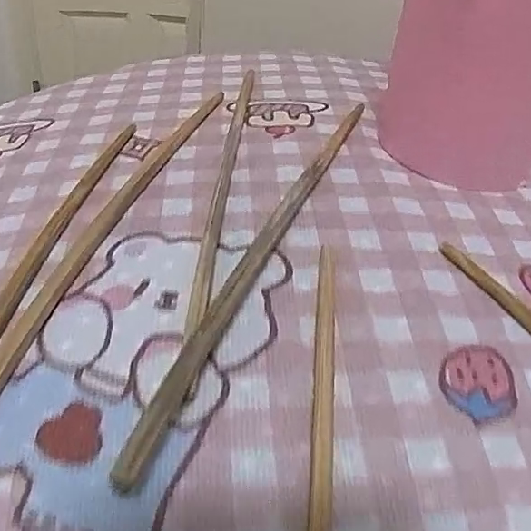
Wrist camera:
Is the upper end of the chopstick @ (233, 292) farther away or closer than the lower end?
farther away
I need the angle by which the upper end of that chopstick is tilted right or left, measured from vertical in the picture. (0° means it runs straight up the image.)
33° right
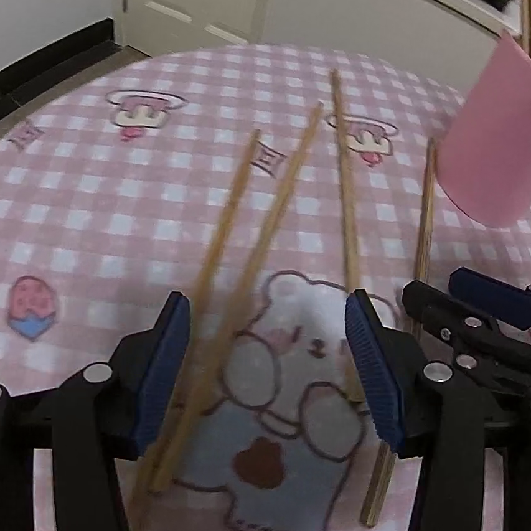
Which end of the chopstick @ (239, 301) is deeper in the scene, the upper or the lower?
upper
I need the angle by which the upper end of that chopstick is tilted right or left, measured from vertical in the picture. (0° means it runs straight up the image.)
23° right
